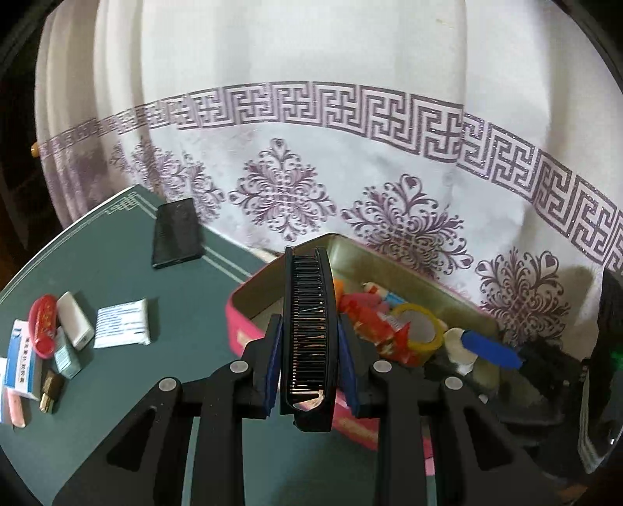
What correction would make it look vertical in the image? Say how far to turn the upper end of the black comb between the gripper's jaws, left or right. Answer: 0°
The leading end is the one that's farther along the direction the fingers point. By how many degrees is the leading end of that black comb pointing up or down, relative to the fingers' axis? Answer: 36° up
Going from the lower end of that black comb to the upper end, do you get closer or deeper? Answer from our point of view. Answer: deeper
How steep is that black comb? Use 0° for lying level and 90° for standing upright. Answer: 7°
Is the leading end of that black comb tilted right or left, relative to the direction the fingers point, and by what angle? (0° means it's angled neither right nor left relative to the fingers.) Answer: 1° right
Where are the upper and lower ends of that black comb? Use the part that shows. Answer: (x=310, y=247) and (x=309, y=431)
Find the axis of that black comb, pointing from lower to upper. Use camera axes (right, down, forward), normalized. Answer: (0.00, -0.76, 0.65)
